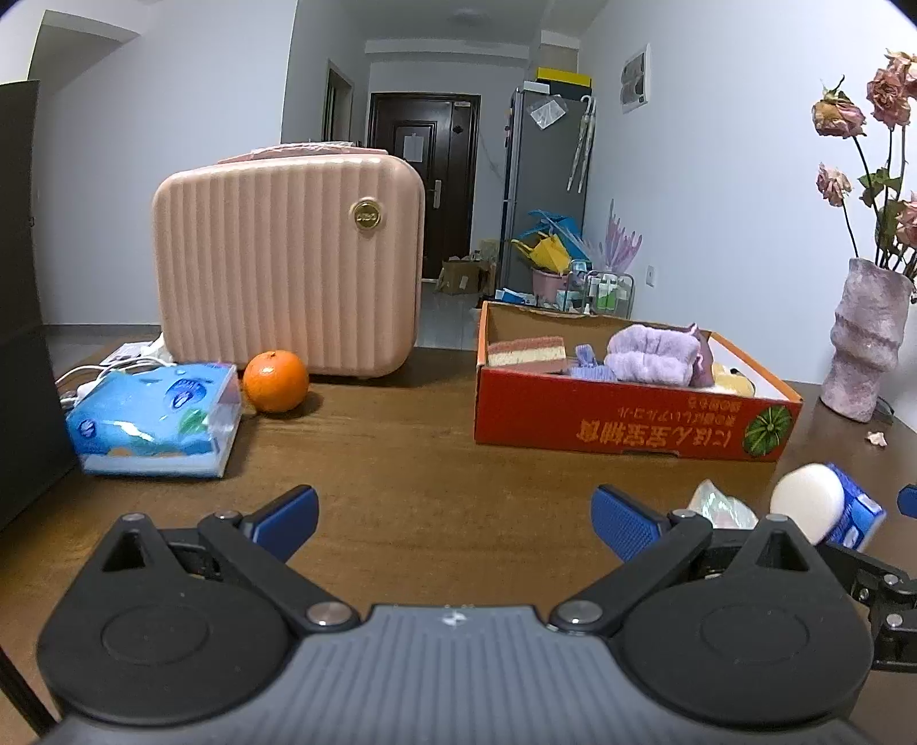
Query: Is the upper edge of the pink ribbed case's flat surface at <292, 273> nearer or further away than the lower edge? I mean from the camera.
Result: Nearer
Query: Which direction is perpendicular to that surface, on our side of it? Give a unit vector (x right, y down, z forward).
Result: x=0.03, y=0.39, z=-0.92
